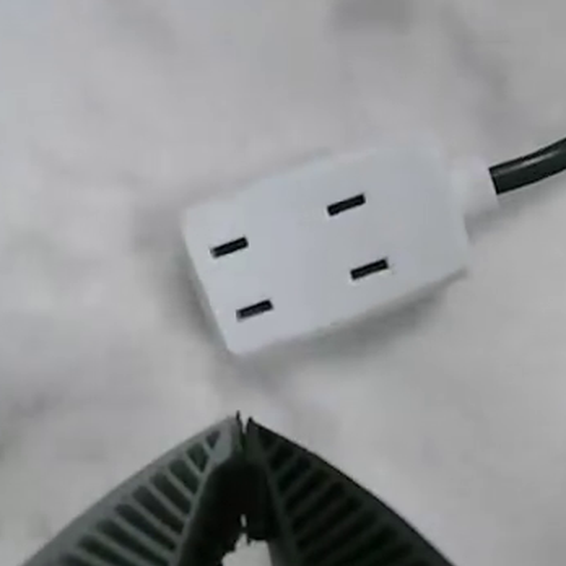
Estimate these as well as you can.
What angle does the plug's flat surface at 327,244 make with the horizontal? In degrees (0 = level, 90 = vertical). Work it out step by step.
Normal (right, down, forward): [-0.04, 0.25, -0.97]
Up: [-0.03, 0.29, -0.96]
Result: 2°
